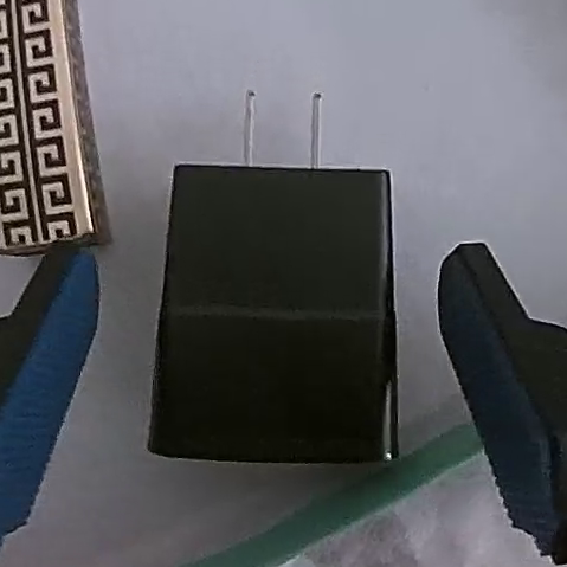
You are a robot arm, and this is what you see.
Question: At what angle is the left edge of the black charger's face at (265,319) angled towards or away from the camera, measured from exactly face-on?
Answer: 2 degrees away.

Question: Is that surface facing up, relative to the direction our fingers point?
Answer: Yes.

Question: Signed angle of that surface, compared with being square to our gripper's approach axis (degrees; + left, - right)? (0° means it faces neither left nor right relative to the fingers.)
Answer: 3

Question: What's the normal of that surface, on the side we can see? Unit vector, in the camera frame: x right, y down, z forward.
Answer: (-0.02, -0.04, -1.00)

